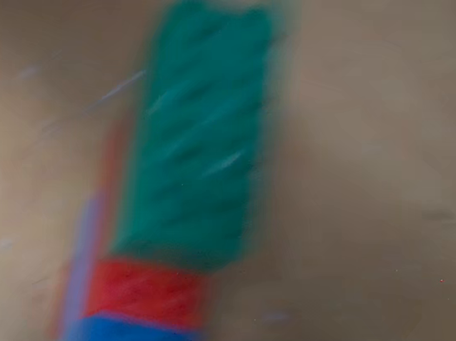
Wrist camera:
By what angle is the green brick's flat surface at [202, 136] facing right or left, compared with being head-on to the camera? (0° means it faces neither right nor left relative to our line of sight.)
30° right
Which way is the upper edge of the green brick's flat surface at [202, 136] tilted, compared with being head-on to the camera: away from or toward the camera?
Away
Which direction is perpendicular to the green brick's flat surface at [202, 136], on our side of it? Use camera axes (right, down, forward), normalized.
[0.49, -0.41, -0.77]
